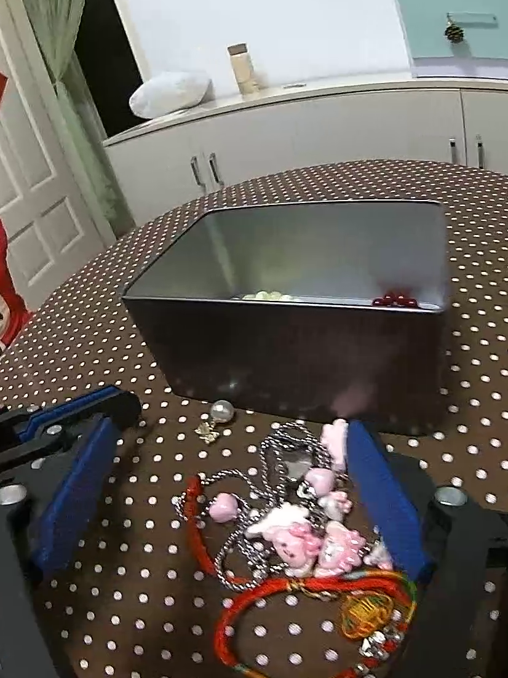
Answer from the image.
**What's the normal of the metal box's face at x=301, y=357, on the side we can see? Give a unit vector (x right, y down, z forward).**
x=-0.40, y=0.66, z=-0.64

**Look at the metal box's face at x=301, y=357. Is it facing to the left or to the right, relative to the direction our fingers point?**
to the left

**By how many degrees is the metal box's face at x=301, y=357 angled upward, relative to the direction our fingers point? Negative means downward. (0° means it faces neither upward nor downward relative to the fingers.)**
-30

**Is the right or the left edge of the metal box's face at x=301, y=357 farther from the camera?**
the left edge

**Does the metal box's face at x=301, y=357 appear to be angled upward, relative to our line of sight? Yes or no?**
no

